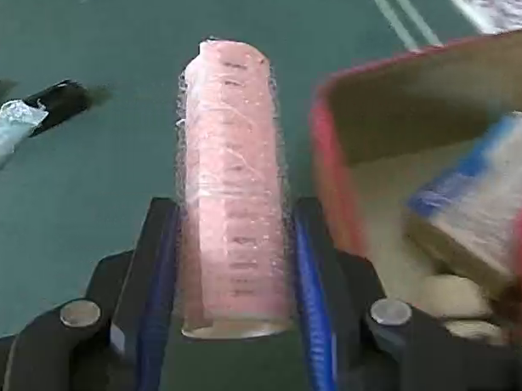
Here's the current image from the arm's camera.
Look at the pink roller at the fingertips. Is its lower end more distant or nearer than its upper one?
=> nearer
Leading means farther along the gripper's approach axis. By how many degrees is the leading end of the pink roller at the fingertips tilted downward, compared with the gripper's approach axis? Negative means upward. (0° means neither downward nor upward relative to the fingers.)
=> -38
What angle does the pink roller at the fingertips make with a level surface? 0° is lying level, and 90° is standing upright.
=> 13°
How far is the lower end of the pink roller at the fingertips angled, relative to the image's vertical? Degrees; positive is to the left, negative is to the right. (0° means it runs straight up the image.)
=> -2
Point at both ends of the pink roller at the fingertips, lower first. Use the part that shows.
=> (236, 337) and (227, 40)
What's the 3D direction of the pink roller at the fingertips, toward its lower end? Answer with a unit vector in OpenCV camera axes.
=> x=0.06, y=0.91, z=-0.41
